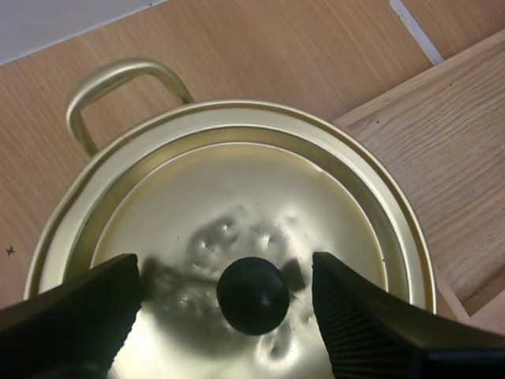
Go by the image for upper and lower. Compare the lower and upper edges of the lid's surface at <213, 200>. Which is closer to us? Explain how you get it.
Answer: Normal (right, down, forward): x=0.15, y=-0.25, z=-0.96
Result: The lower edge.
